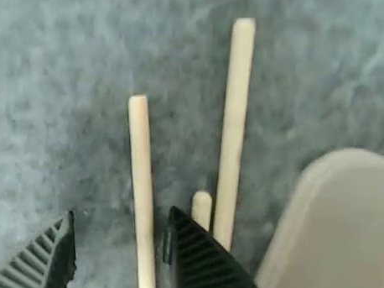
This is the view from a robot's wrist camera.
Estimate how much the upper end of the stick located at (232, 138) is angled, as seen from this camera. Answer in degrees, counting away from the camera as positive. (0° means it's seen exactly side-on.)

-7

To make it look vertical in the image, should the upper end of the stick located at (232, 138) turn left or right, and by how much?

turn it left by 6°

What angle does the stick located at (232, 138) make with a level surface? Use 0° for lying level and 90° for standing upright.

3°

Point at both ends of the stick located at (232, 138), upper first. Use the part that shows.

(244, 19) and (221, 249)

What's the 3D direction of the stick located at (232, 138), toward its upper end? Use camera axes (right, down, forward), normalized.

[0.06, -0.99, -0.12]

